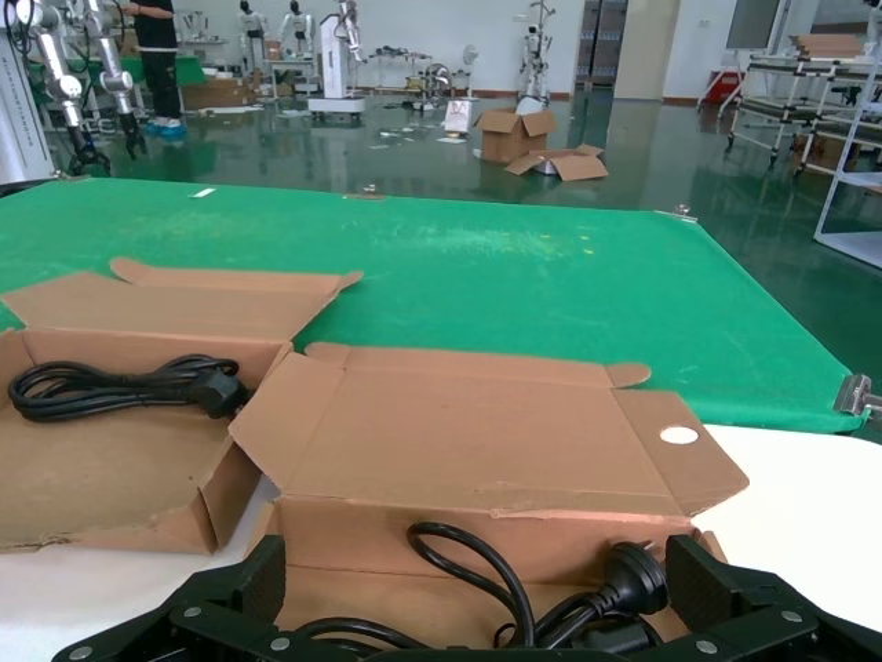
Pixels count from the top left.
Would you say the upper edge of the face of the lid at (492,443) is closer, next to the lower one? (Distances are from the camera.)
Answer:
no
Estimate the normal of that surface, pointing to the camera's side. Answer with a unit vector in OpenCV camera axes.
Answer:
x=0.05, y=-0.93, z=-0.36
